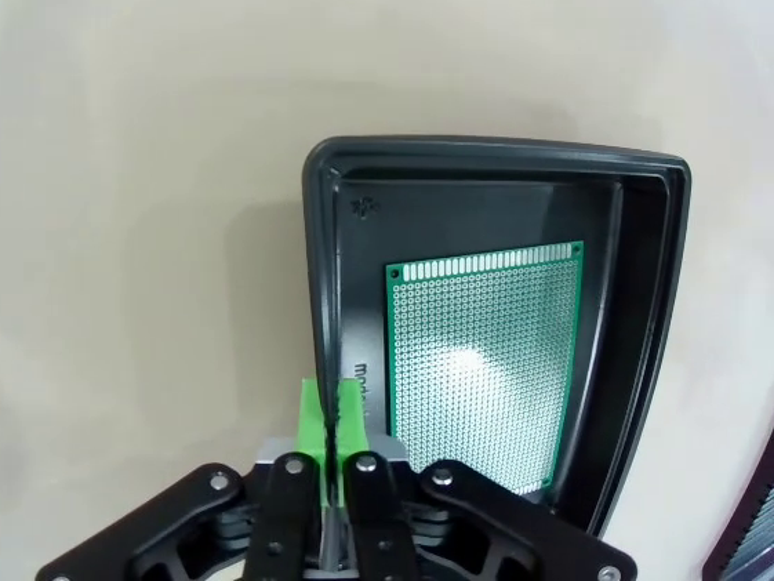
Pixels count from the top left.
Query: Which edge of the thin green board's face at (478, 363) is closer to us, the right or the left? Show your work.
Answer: Normal (right, down, forward): [0.27, 0.32, -0.91]
Result: left
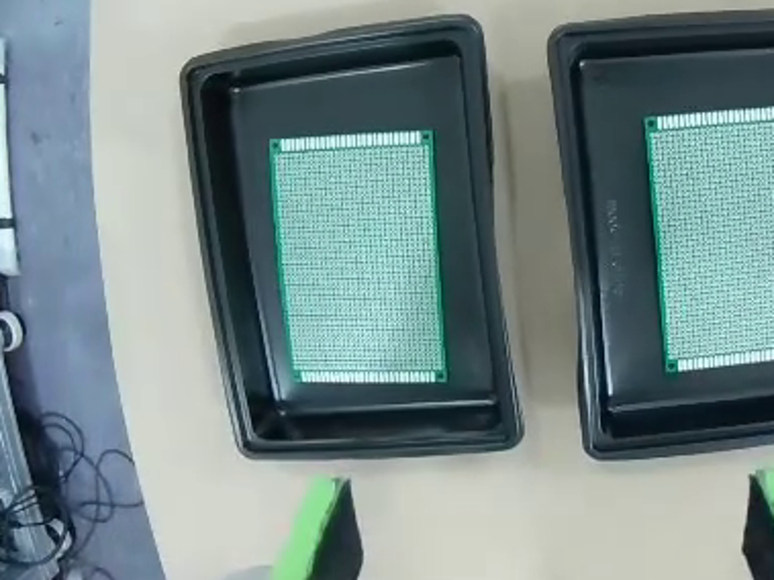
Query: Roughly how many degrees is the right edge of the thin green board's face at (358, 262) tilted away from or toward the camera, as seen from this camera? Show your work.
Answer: Normal (right, down, forward): [-0.25, 0.23, -0.94]
Result: 17 degrees toward
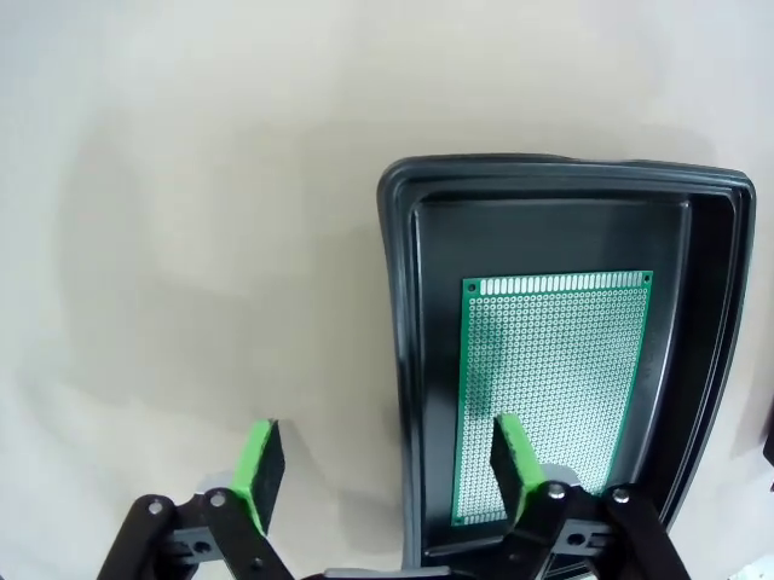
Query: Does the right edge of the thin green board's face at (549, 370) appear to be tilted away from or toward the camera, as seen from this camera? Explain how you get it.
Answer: Normal (right, down, forward): [0.07, 0.30, -0.95]
Result: away
